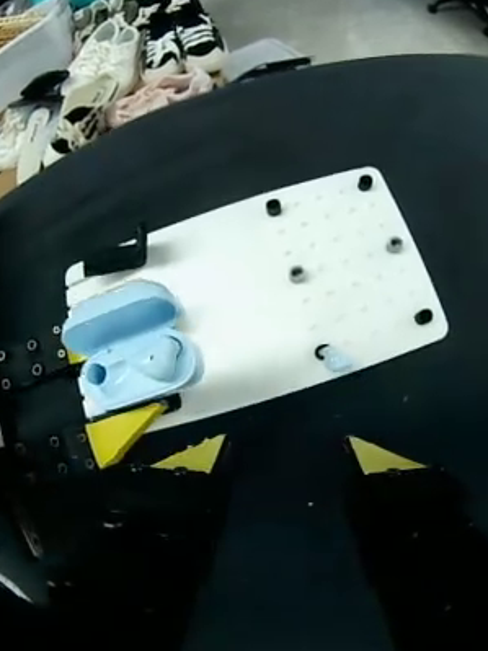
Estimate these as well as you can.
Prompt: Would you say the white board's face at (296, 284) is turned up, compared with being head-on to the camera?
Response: Yes

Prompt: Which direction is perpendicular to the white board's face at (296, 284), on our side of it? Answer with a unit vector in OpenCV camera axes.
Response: [-0.17, -0.18, -0.97]

